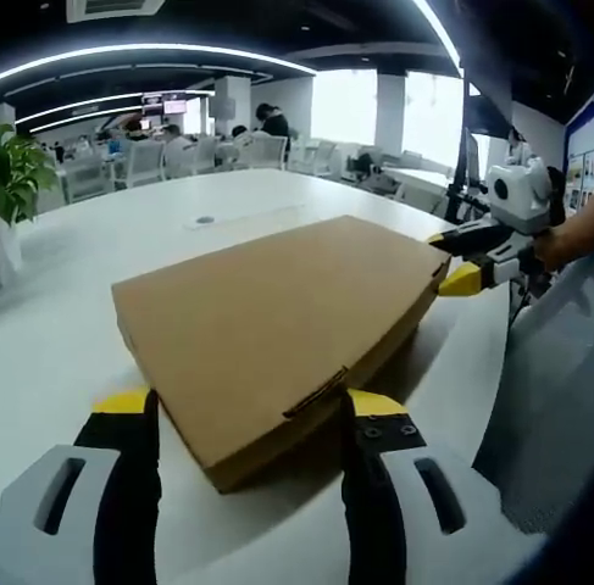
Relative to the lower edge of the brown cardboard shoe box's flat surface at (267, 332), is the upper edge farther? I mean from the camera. yes
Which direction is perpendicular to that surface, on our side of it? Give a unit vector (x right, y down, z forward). [0.11, -0.82, -0.57]
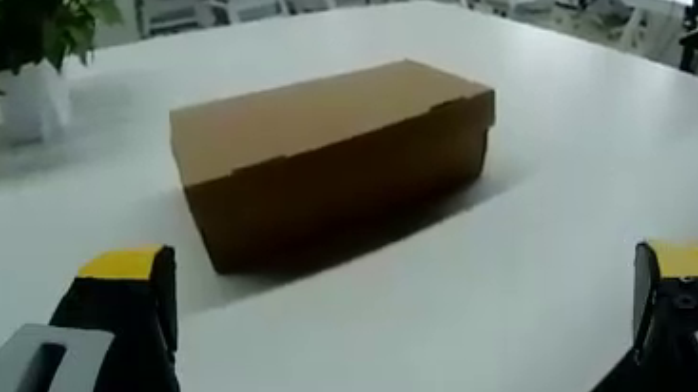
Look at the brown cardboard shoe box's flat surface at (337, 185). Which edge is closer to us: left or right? left
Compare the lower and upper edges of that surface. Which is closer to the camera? upper
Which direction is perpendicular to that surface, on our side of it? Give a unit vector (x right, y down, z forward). [0.46, 0.54, -0.71]
